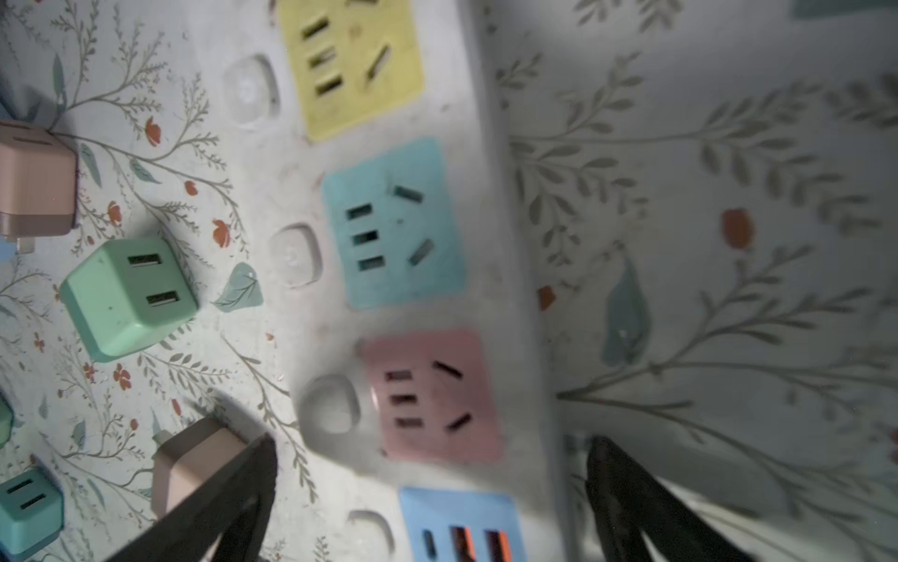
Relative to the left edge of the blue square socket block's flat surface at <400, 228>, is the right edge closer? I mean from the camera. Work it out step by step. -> Normal (right, down, forward): (-0.29, 0.20, -0.94)
Result: yes
